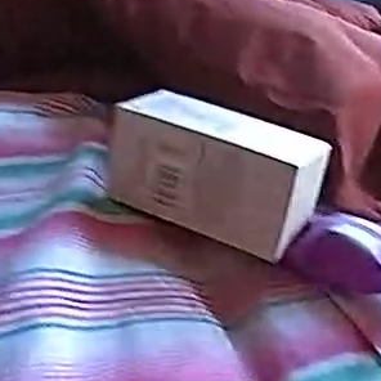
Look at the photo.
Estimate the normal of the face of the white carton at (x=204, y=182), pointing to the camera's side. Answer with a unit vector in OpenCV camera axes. [-0.43, 0.24, -0.87]
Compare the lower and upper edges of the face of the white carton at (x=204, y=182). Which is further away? The lower edge
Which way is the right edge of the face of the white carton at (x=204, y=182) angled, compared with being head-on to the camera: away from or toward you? Toward me
